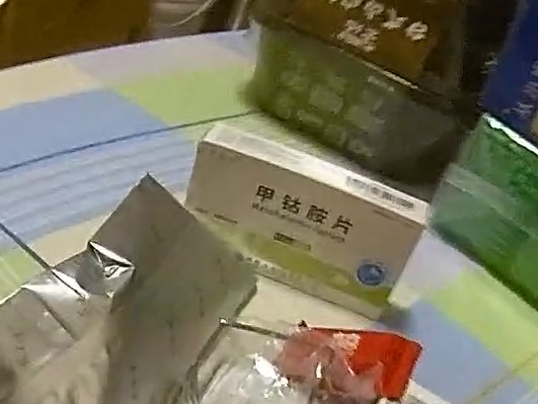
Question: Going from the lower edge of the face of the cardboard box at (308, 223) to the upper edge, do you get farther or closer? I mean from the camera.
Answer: closer

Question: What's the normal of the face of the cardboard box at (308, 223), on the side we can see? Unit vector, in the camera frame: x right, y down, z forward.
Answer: (-0.24, 0.41, -0.88)

